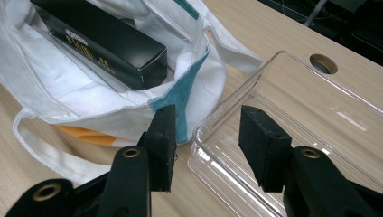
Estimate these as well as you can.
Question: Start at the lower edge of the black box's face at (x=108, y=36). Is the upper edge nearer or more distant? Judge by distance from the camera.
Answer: More distant.

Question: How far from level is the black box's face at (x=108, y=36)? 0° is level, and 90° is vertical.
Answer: 3 deg.

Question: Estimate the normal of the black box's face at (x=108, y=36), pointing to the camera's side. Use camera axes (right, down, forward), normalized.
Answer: [0.09, -0.50, -0.86]

